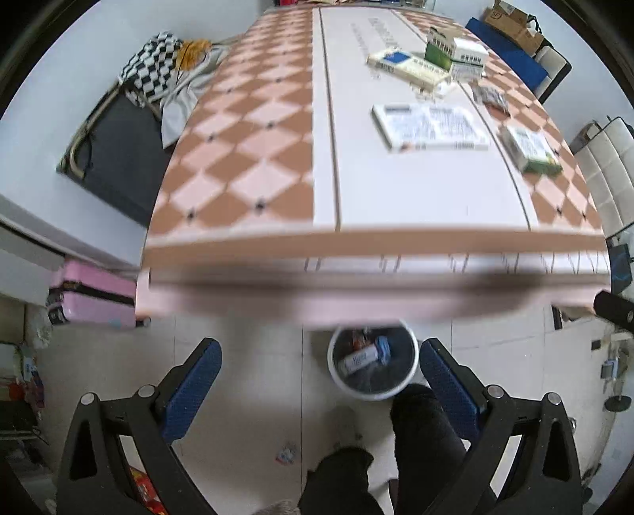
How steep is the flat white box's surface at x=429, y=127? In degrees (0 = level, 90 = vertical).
1 degree
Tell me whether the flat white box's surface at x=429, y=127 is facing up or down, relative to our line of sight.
up
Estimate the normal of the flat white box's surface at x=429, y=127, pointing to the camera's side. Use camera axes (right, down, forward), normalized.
(-0.09, -0.29, -0.95)
